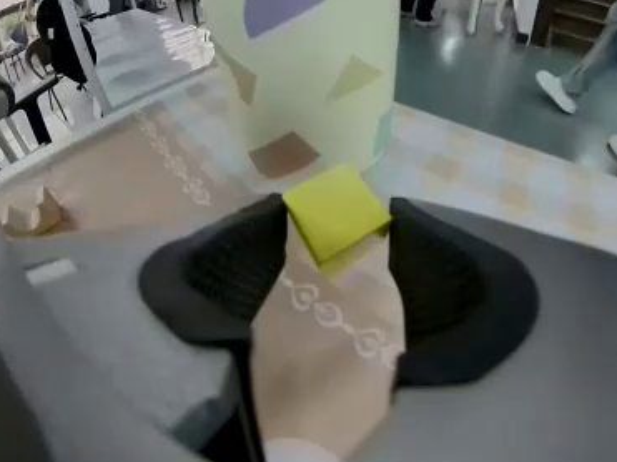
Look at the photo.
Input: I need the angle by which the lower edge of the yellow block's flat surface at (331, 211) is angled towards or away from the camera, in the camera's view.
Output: Towards the camera by 14°
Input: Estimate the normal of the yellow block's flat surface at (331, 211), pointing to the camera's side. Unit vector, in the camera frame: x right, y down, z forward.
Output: (-0.12, -0.18, -0.98)
